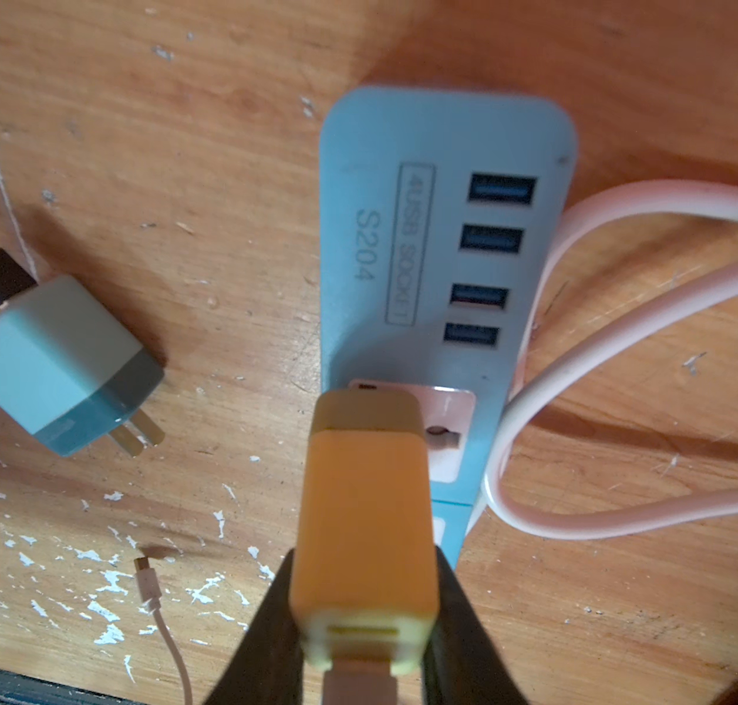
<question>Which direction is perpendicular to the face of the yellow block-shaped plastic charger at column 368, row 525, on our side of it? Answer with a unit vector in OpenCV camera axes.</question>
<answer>(-0.01, -0.64, -0.77)</answer>
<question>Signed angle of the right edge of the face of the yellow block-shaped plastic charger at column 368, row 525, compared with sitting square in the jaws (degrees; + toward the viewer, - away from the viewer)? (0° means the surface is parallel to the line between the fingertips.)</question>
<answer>1</answer>
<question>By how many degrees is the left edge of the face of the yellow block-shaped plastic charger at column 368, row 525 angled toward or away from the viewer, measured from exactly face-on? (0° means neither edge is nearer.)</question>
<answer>away by 1°</answer>
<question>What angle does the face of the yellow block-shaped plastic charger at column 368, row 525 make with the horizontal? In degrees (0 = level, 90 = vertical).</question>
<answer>73°</answer>
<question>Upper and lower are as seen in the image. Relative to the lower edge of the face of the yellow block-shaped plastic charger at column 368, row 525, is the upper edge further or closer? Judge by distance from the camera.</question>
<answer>further</answer>
